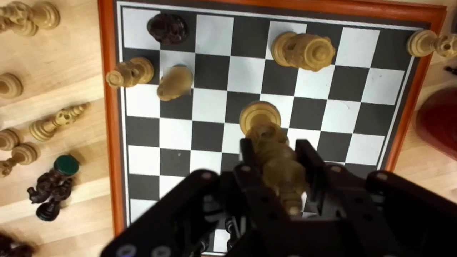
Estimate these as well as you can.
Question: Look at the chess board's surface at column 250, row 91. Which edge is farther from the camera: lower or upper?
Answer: the lower edge

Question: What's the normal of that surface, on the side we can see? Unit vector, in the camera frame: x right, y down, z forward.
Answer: (-0.02, 0.32, -0.95)

